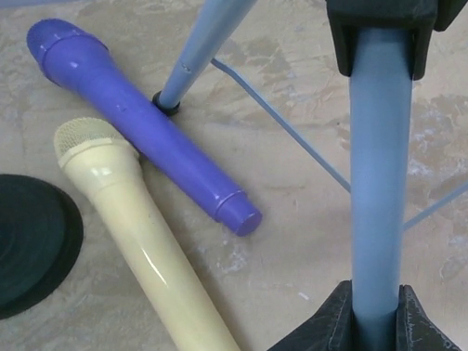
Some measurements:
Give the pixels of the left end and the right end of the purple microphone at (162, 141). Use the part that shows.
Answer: (36, 23) and (254, 229)
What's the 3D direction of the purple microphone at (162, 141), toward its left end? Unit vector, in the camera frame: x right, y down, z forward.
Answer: x=-0.62, y=-0.62, z=0.48
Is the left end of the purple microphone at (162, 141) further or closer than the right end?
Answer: Further.
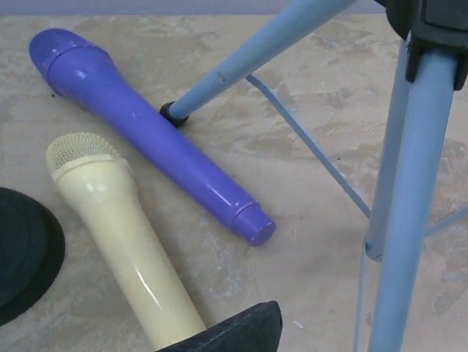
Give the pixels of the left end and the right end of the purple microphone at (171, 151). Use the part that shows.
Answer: (35, 35) and (270, 236)
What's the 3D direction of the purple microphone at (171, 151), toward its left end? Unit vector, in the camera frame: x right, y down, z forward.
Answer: x=-0.67, y=-0.61, z=0.43
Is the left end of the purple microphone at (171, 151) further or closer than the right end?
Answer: Further.
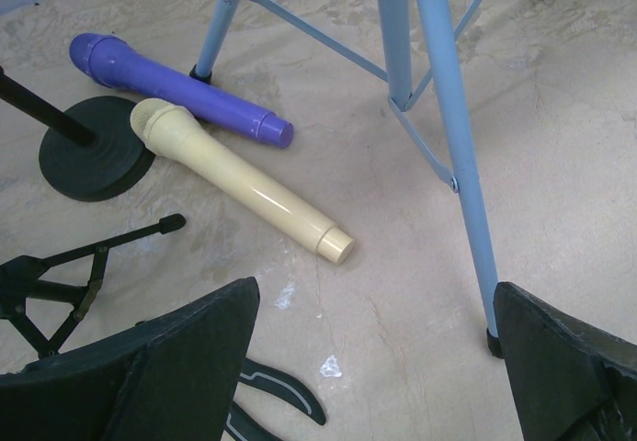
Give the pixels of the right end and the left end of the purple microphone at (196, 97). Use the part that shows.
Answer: (292, 136) and (70, 45)
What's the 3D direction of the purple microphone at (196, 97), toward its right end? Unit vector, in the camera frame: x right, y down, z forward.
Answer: x=0.88, y=0.39, z=-0.29
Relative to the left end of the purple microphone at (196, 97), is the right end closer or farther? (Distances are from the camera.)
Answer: Closer.
